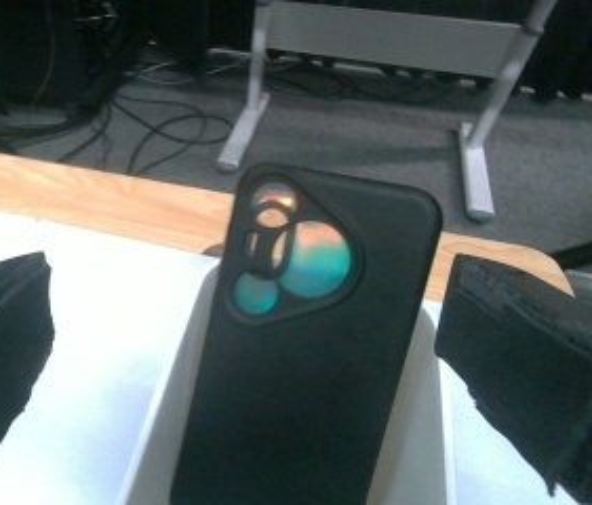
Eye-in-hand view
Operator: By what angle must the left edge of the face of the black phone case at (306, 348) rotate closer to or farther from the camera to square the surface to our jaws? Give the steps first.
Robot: Normal (right, down, forward): [-0.06, 0.07, -1.00]
Line between the fingertips: [0.98, 0.00, 0.22]
Result: turn it 16 deg closer to the camera
